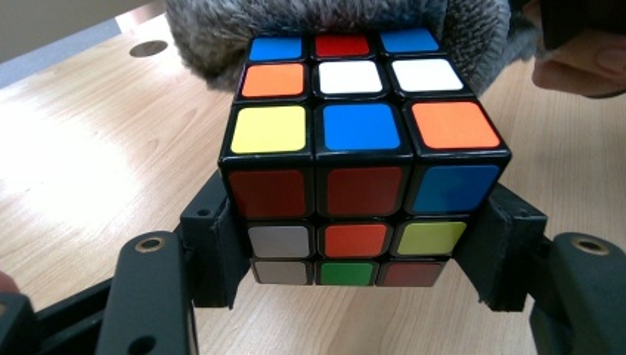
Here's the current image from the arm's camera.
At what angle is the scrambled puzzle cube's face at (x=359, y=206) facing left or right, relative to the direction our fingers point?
2° left
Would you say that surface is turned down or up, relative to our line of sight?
down
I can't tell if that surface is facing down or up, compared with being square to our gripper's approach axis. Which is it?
down
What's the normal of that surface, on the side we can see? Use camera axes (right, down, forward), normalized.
[-0.03, 0.69, -0.72]
